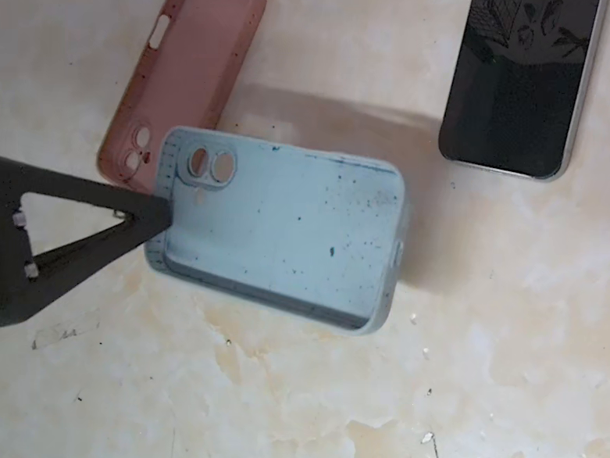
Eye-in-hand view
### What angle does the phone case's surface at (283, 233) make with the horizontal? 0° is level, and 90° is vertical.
3 deg

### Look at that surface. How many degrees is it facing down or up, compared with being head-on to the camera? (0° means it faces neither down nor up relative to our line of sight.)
9 deg up

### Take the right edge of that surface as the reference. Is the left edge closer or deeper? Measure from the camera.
Deeper

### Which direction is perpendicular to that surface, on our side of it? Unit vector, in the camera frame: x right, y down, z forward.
(-0.68, -0.12, -0.73)

